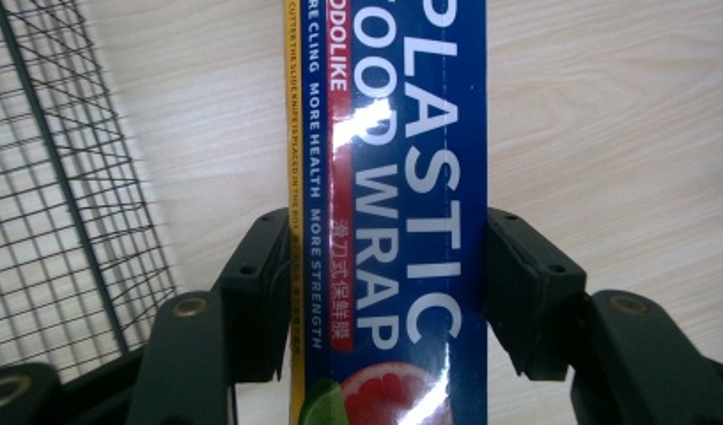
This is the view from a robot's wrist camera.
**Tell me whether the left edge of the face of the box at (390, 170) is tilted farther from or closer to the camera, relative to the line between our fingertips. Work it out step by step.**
Normal (right, down, forward): (0.24, -0.04, -0.97)
Line between the fingertips: (1.00, 0.00, 0.03)
Result: closer to the camera

